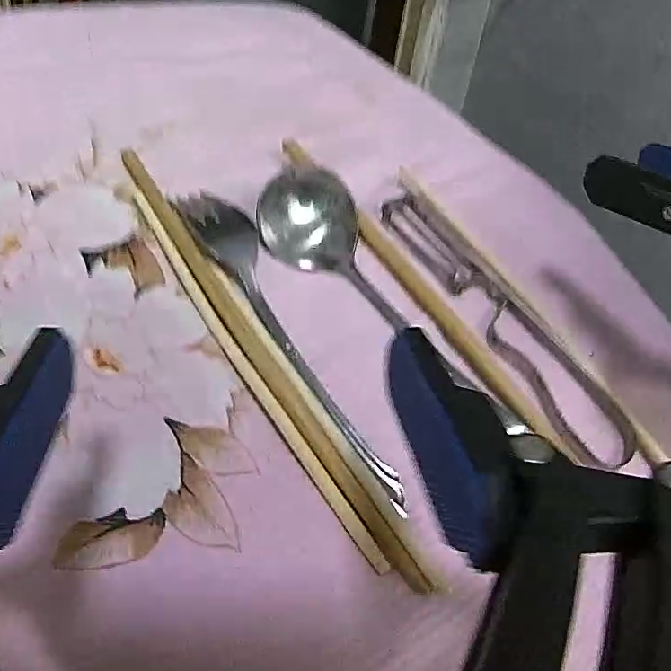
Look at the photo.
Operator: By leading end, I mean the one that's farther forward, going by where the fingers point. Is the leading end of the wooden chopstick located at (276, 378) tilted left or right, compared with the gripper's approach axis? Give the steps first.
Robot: Ends: upper (123, 151); lower (436, 593)
Axis, lower to upper (right, down, forward): (-0.58, -0.71, 0.39)
Fingers: (-0.19, -0.50, 0.85)
Result: Left.
